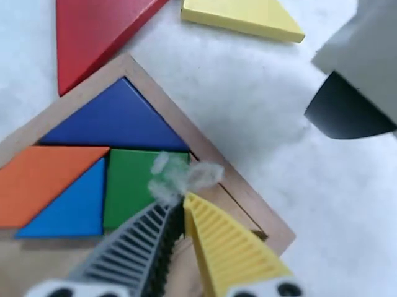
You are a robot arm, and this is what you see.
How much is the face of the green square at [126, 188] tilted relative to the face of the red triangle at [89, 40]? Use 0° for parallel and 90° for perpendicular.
1°
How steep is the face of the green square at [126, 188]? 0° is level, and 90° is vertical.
3°
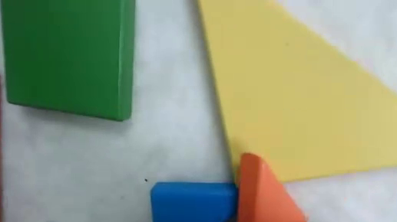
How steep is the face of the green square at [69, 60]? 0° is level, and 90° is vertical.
5°
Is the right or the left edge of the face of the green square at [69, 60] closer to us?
The right edge
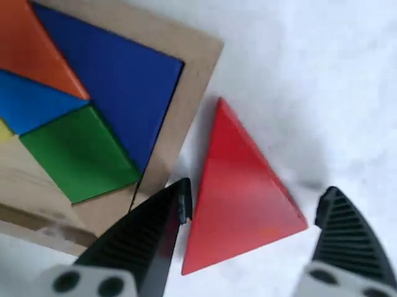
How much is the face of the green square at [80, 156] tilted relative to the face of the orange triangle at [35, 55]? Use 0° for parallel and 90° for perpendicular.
3°
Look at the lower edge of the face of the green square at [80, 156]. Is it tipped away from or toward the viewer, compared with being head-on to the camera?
Away from the viewer
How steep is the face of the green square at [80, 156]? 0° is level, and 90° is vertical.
2°
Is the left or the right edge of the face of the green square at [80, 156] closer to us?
The right edge
